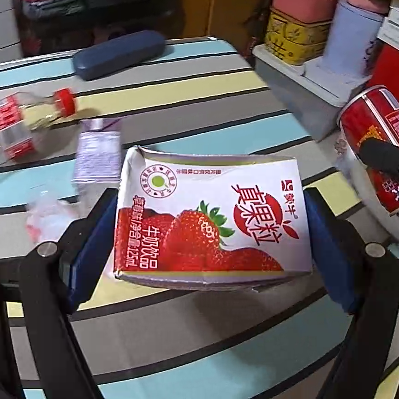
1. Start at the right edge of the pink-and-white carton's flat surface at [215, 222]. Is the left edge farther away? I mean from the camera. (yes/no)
No
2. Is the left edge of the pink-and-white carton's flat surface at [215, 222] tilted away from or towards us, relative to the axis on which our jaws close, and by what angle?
Towards us by 6°
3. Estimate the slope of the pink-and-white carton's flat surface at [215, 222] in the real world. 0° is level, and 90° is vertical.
9°
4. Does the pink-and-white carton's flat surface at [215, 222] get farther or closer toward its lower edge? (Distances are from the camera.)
Closer
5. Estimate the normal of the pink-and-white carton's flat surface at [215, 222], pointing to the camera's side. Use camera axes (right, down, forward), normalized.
x=0.09, y=-0.40, z=-0.91
